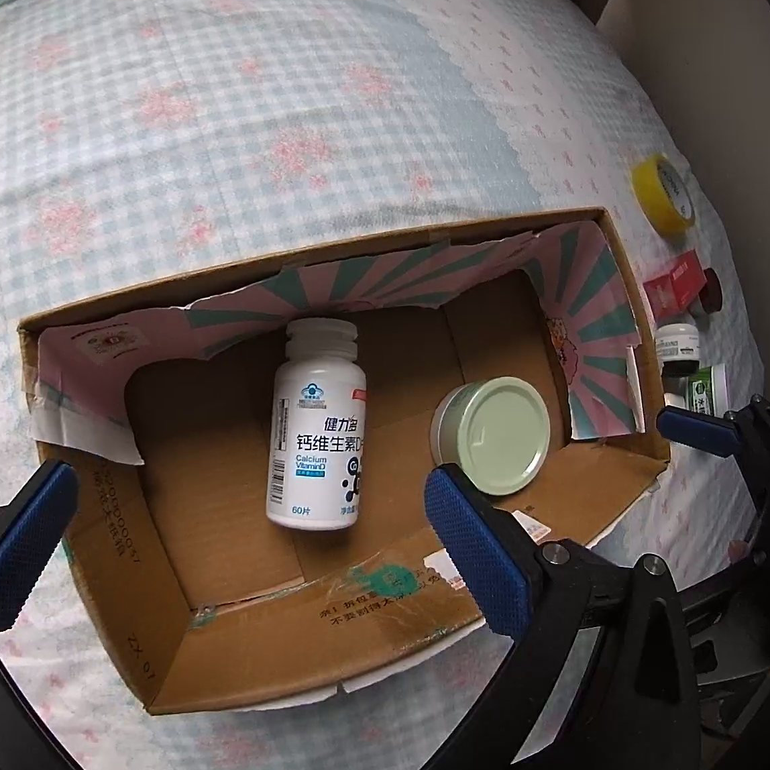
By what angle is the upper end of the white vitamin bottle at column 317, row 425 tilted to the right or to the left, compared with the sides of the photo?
6 degrees right
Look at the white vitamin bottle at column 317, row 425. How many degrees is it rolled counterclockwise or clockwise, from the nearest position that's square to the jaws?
7 degrees CW
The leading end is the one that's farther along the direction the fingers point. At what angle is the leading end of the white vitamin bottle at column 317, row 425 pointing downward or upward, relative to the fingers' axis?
62 degrees up
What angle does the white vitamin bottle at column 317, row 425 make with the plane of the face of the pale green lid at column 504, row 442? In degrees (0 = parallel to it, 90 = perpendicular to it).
3 degrees
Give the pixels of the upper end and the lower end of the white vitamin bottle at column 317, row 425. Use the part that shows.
column 326, row 318 and column 304, row 530
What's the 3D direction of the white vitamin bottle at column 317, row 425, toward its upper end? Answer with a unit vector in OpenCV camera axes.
(0.06, -0.99, 0.16)
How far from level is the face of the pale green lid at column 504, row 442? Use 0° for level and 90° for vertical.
4 degrees
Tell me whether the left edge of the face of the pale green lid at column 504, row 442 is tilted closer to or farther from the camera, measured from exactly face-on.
closer
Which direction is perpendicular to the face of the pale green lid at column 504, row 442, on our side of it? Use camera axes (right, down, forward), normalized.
(0.28, -0.08, -0.96)
